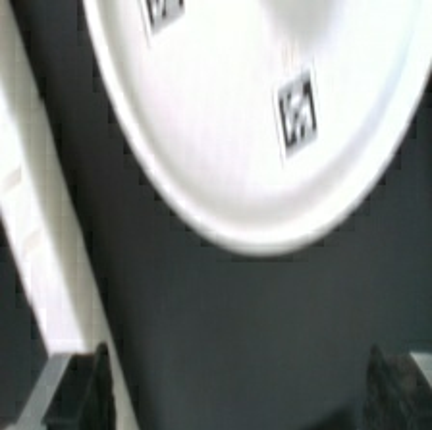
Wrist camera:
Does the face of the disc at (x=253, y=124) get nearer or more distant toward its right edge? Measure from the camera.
More distant

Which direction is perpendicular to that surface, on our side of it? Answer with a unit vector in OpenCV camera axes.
(0.07, 0.30, -0.95)

